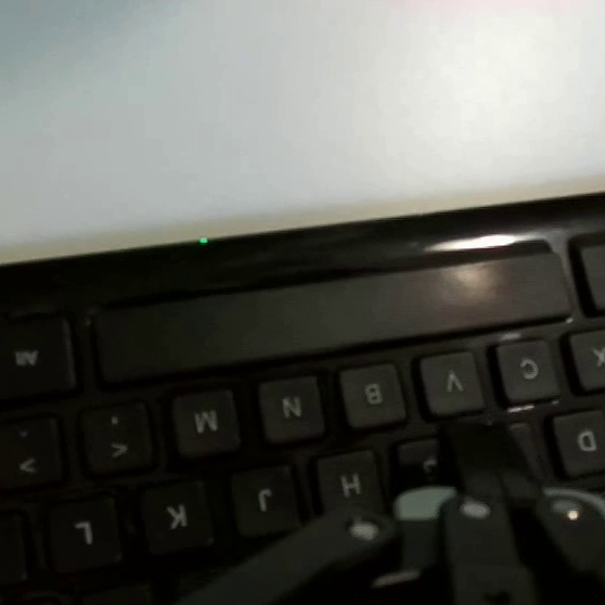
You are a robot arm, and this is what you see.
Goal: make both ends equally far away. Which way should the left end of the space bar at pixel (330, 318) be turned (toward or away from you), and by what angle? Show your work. Ends: left (97, 353); right (567, 282)
Axis, right to left (right, down, forward): x=-0.98, y=0.15, z=-0.15
Result: Turn it 11° away from me.
